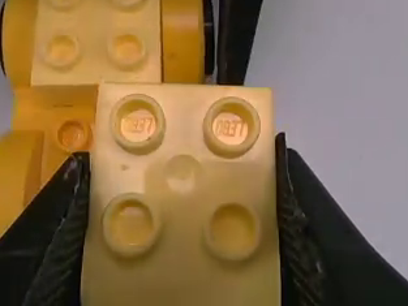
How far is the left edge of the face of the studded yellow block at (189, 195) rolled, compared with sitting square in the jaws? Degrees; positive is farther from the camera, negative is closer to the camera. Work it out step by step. Normal (right, down, forward): x=0.01, y=-0.09, z=-1.00
Line between the fingertips: x=1.00, y=-0.02, z=0.06
Result: 3
